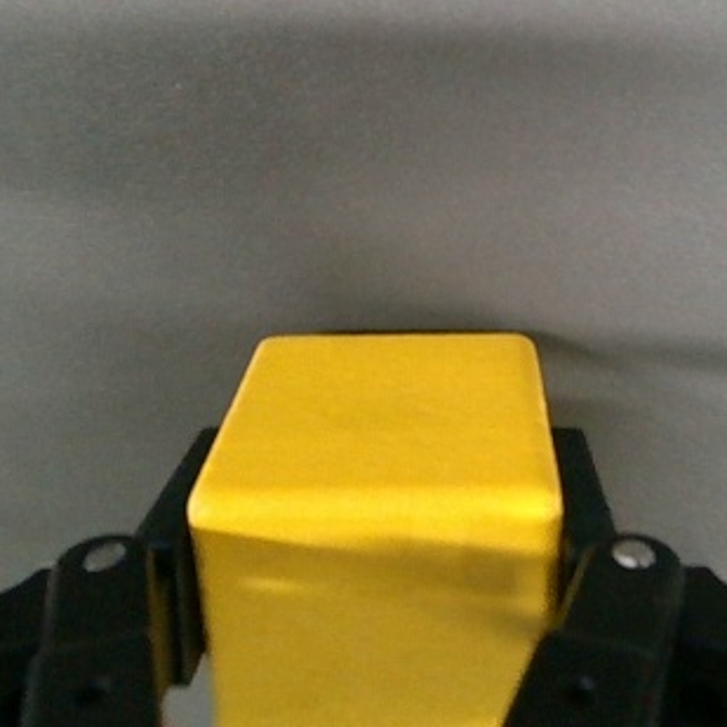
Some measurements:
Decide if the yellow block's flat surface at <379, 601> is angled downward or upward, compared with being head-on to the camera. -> down
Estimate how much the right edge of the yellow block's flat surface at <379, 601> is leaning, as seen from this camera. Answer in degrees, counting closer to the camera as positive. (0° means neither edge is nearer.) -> 5
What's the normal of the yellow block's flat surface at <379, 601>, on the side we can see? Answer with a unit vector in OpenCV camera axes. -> [-0.09, 0.43, -0.90]
